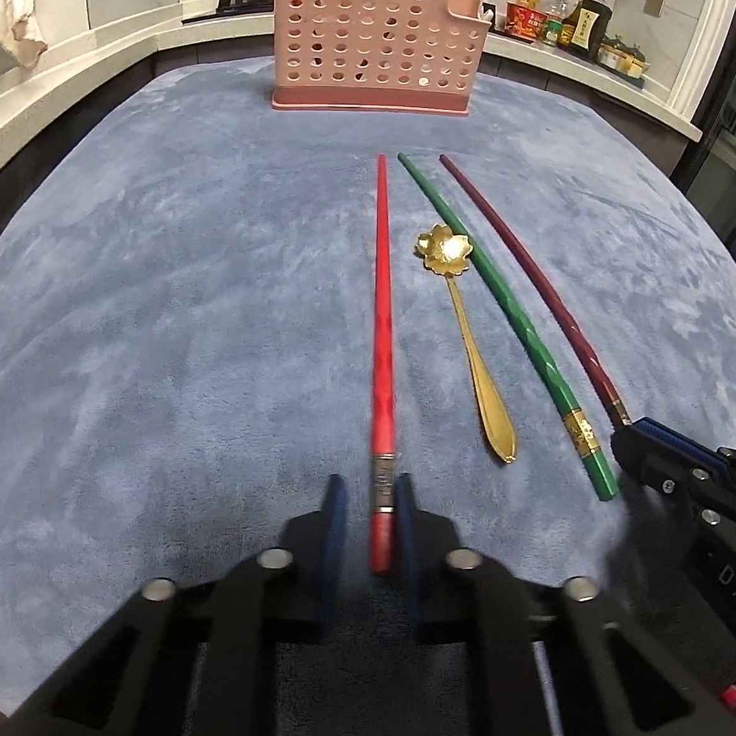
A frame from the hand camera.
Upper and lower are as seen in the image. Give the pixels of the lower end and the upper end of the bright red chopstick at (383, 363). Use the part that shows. (382, 573) and (381, 154)
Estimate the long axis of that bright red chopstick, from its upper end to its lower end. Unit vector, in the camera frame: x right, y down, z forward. x=-0.02, y=0.85, z=-0.52
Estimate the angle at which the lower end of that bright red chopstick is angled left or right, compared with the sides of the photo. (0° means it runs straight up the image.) 0°
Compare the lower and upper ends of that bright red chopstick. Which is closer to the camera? the lower end
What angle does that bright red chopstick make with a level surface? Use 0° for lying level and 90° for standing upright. 0°
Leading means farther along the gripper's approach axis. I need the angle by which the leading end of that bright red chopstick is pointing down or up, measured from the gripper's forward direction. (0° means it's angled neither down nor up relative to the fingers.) 46° up
